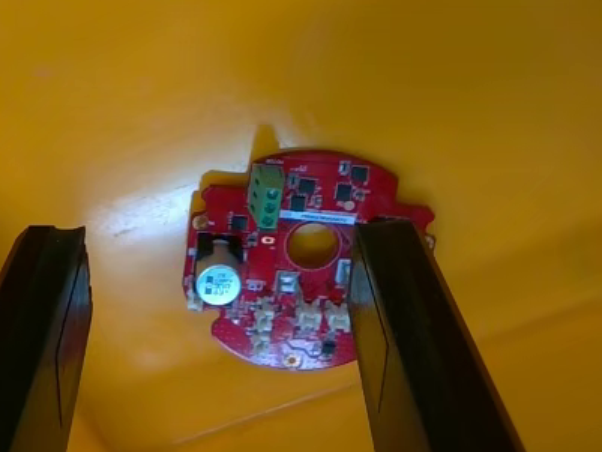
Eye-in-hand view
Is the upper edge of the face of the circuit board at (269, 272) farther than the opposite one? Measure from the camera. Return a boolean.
False

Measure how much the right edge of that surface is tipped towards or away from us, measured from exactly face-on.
7° away

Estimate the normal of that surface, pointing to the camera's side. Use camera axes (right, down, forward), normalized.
x=0.14, y=0.56, z=-0.81

